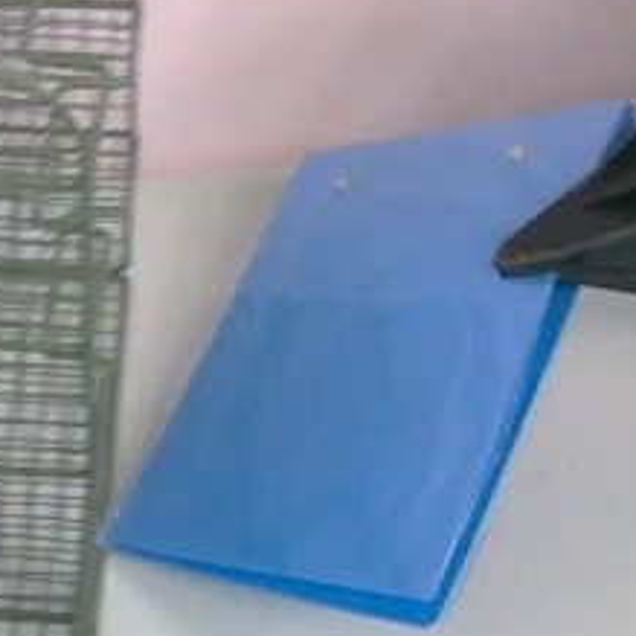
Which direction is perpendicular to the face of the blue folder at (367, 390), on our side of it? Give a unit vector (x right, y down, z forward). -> (-0.46, -0.66, -0.59)
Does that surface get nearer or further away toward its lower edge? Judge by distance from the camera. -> nearer
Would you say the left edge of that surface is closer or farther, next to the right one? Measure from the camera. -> farther
